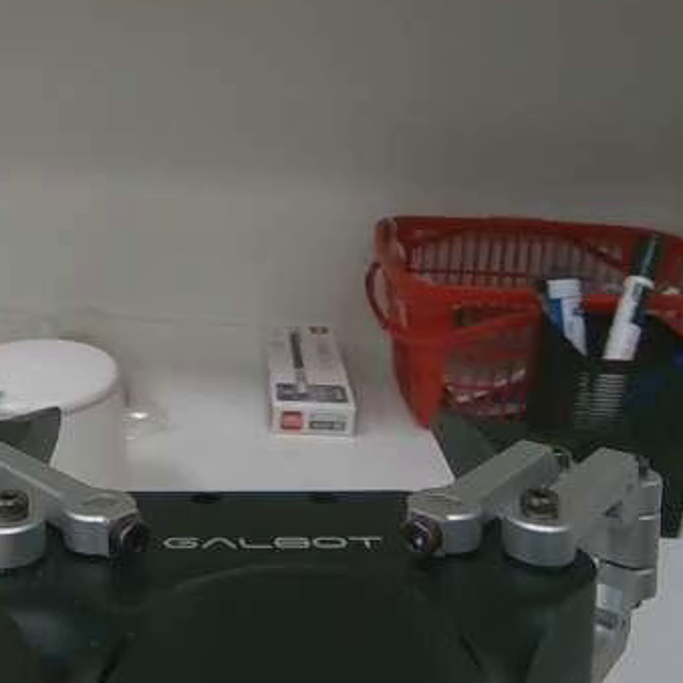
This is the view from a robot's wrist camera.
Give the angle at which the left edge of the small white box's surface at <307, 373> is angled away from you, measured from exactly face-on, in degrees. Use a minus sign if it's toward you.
-7
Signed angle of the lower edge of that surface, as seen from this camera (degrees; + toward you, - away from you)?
63
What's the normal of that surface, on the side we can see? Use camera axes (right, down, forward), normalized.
x=0.07, y=-0.91, z=-0.42
